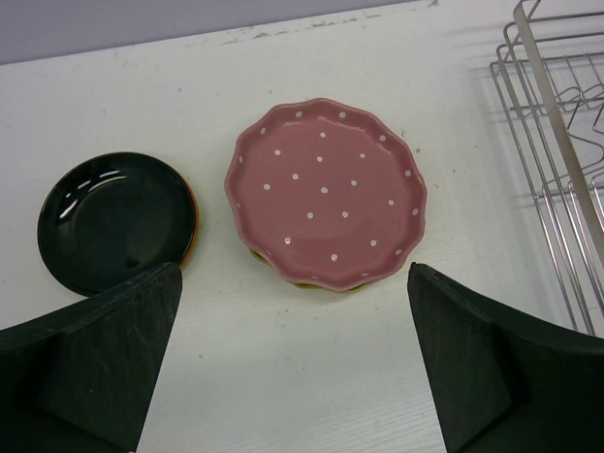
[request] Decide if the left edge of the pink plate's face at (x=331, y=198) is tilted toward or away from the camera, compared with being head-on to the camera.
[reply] Toward the camera
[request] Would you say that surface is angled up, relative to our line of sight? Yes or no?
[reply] Yes
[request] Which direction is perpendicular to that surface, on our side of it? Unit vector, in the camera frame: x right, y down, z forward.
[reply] [0.18, -0.29, -0.94]
